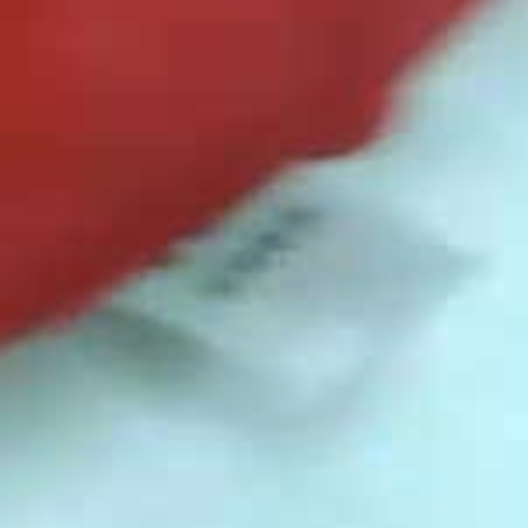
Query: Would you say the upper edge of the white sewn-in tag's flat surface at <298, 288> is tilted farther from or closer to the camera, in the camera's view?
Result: Closer.
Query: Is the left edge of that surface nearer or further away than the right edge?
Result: Nearer.
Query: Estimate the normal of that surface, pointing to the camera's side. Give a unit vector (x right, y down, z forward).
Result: x=0.18, y=0.25, z=-0.95
